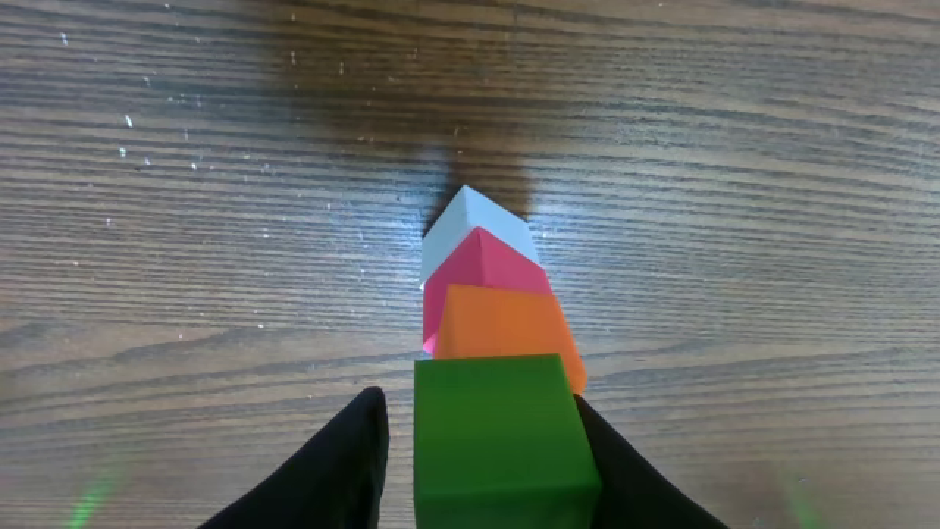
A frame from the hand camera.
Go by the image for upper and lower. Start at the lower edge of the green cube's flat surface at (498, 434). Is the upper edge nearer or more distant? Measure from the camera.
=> more distant
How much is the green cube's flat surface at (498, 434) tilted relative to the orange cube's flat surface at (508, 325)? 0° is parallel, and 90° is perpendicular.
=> 14 degrees
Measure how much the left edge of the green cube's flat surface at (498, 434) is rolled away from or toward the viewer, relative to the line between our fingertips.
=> toward by 5 degrees
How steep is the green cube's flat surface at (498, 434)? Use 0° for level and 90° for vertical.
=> 83 degrees
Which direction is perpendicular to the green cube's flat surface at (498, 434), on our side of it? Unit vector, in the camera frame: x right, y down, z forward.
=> [0.03, -0.76, -0.65]
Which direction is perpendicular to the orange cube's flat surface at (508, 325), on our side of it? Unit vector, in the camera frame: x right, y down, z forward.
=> [0.26, -0.78, -0.57]
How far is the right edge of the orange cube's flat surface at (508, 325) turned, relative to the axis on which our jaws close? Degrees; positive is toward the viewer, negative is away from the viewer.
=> -18
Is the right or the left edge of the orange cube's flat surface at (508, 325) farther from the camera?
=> right
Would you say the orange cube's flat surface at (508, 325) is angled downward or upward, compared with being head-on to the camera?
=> up
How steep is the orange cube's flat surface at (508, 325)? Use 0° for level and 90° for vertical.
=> 87 degrees
